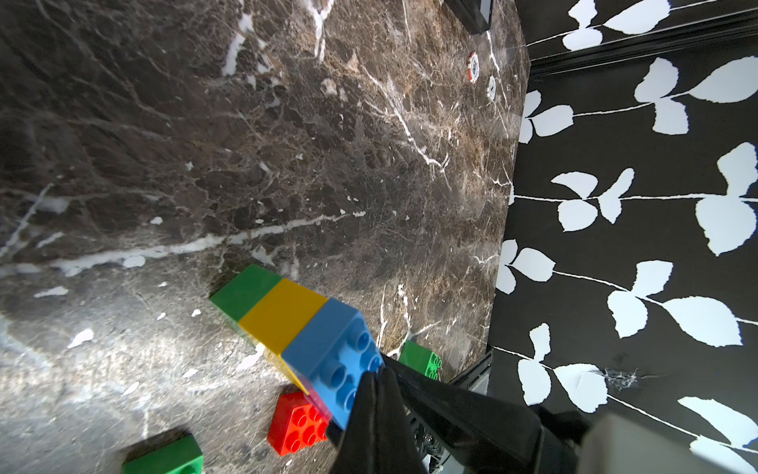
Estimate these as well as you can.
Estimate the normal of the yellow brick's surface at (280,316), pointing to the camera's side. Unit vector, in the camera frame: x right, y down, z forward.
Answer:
[-0.37, -0.76, -0.54]
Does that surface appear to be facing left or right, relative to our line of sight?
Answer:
left
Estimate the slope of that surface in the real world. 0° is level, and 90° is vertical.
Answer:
86°
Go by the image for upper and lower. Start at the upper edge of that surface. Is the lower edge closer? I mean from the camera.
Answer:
yes
